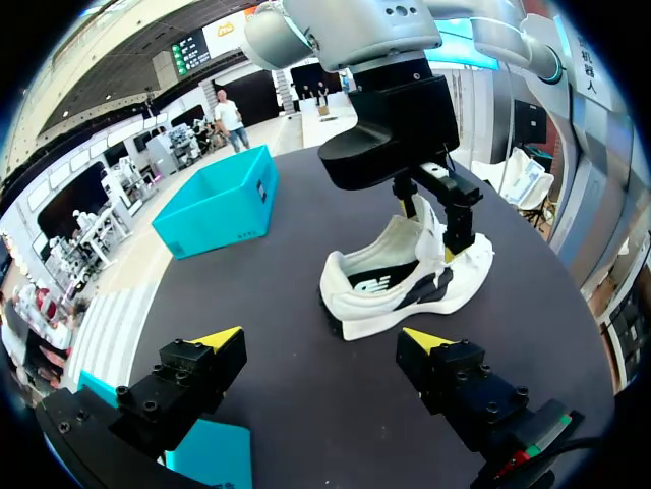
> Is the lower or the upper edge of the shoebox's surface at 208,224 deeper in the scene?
The lower edge.
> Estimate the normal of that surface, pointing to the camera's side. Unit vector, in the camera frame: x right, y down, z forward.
x=0.12, y=0.66, z=-0.74
